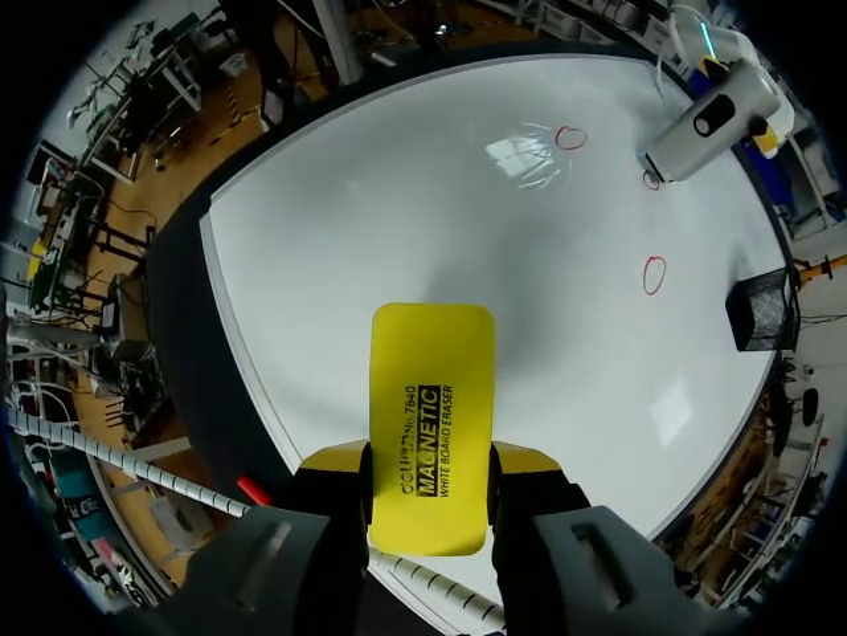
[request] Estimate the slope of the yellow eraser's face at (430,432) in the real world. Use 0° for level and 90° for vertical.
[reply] 5°
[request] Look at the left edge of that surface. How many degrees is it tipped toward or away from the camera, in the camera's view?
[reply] away by 1°
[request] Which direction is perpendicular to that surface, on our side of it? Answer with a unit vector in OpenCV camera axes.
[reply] (-0.04, -0.20, -0.98)
